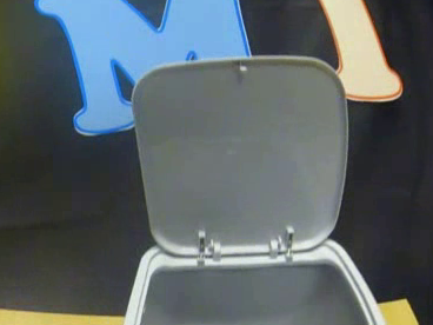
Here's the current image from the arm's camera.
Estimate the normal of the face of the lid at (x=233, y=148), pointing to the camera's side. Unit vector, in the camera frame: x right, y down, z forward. (0.16, 0.33, -0.93)
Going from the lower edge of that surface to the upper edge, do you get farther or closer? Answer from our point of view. Closer
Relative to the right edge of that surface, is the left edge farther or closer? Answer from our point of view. Closer
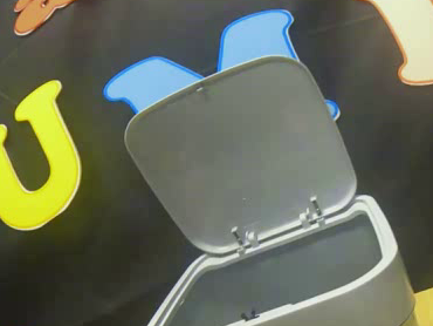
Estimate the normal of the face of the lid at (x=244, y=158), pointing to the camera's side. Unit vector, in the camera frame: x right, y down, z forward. (-0.19, 0.16, -0.97)
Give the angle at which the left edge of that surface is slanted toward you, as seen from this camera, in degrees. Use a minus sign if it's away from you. -7
